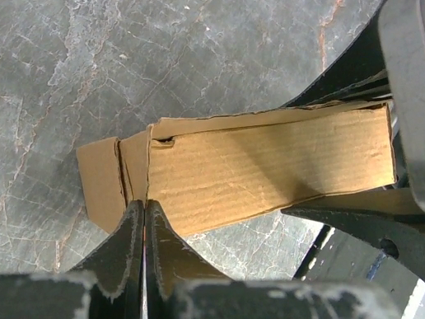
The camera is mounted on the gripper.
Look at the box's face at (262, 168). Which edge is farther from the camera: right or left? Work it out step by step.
Normal (right, down, forward): (0.51, -0.02, -0.86)
Result: the right edge
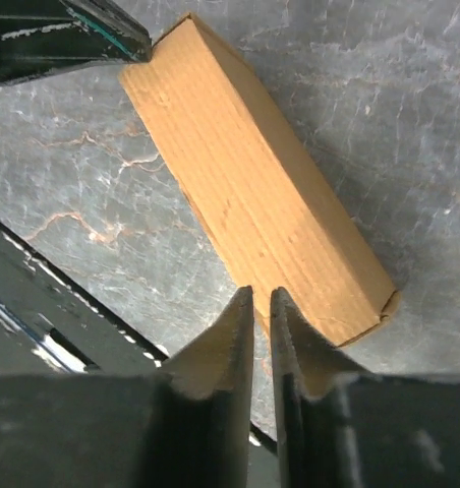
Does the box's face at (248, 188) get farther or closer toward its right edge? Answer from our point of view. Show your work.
Normal (right, down, forward): (-0.40, -0.01, -0.92)
Result: closer
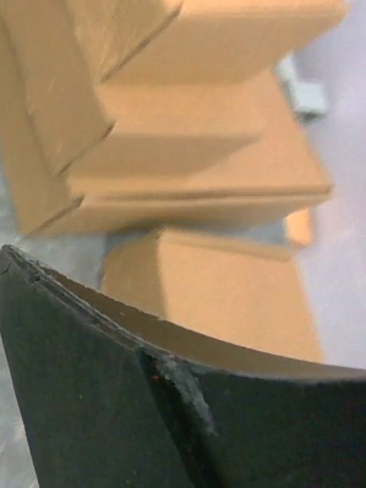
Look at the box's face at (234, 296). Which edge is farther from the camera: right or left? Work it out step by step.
Normal (right, down, forward): (0.62, -0.33, -0.71)
Result: the right edge
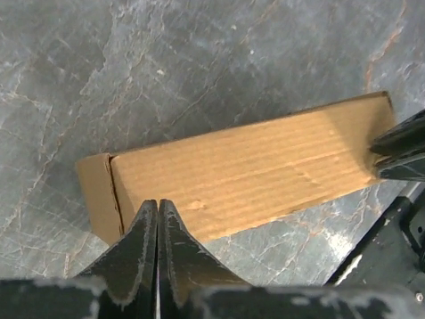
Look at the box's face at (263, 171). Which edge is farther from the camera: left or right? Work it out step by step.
Normal (right, down, forward): (0.45, -0.17, -0.88)
Result: the right edge
